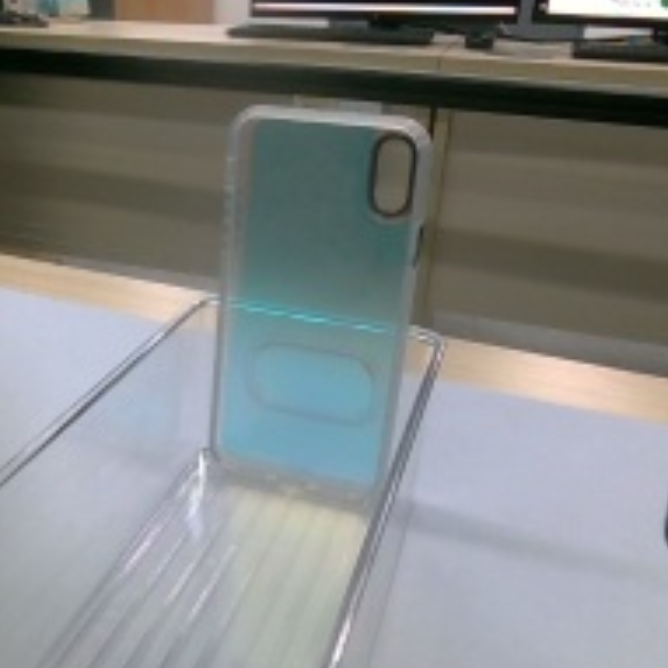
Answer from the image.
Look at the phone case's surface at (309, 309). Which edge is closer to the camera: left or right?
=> The right edge
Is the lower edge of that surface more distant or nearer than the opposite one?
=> More distant
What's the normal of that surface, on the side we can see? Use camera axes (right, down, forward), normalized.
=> x=-0.18, y=0.36, z=-0.92
